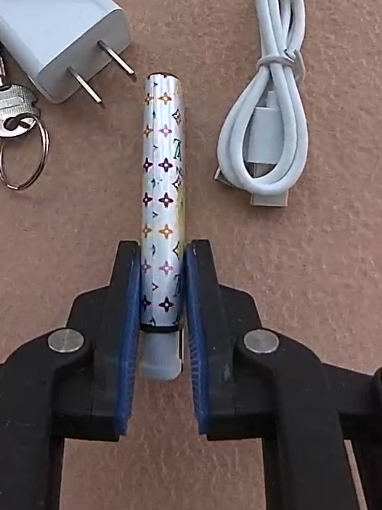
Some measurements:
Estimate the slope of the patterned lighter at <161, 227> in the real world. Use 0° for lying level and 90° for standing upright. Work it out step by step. Ends: upper <163, 73>; lower <159, 379>
Axis, lower to upper (right, down, forward): (-0.01, -0.99, 0.12)
Up: (-0.06, -0.03, -1.00)
Result: 5 degrees
